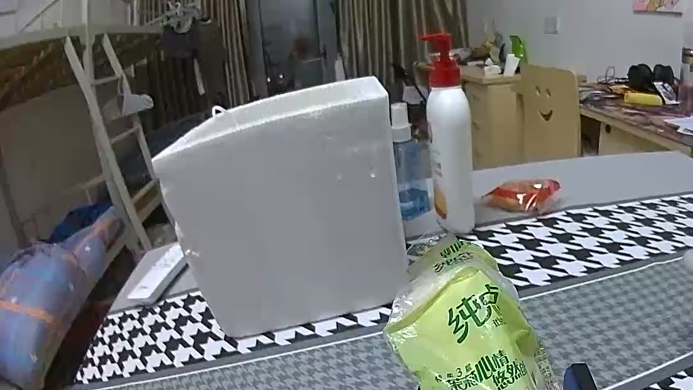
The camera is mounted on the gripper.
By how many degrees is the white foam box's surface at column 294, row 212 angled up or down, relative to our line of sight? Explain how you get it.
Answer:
Normal (right, down, forward): (0.01, 0.37, -0.93)
Result: down by 24 degrees
